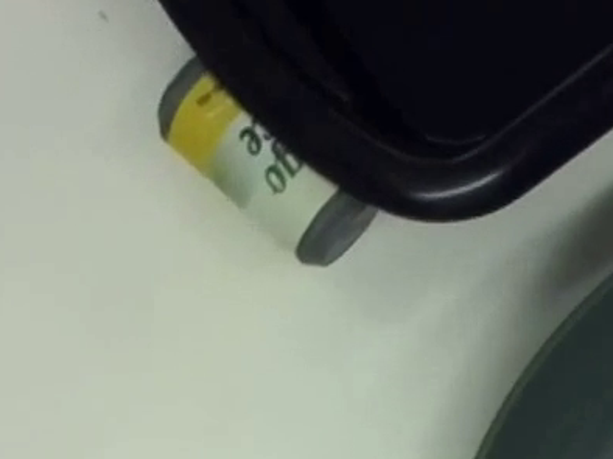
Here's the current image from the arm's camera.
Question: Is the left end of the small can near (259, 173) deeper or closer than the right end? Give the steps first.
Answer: Ends: left (166, 89); right (346, 252)
Axis, right to left (right, down, forward): x=-0.74, y=-0.65, z=0.20
Result: Deeper.

